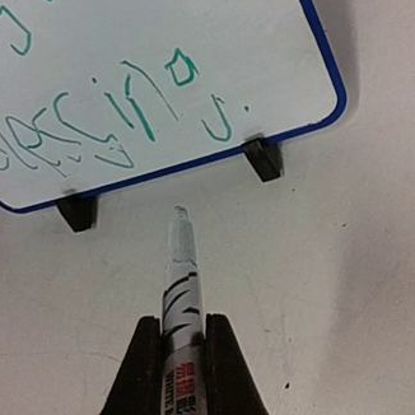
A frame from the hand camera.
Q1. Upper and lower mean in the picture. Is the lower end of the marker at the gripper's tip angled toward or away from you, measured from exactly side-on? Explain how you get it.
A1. Ends: lower column 185, row 414; upper column 181, row 206
Axis, upper to lower (right, down, forward): [0.06, 0.46, -0.88]
Result: toward

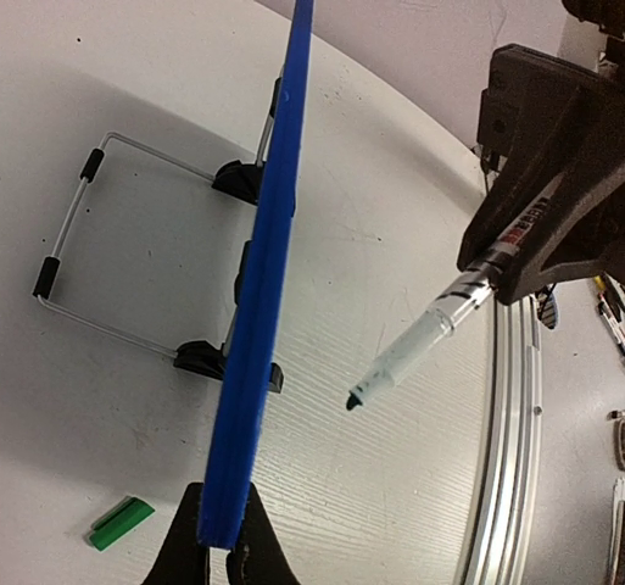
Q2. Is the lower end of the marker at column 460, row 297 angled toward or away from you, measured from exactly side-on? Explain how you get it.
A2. Ends: lower column 346, row 408; upper column 562, row 175
Axis, upper to lower (right, down, forward): [-0.75, 0.62, -0.25]
Result: toward

